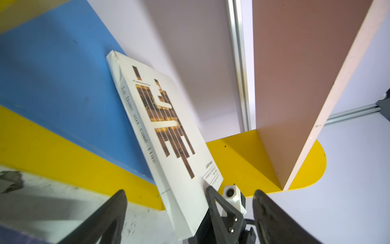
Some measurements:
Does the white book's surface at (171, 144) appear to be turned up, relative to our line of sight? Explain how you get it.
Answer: Normal (right, down, forward): x=0.79, y=-0.48, z=-0.39
Result: Yes
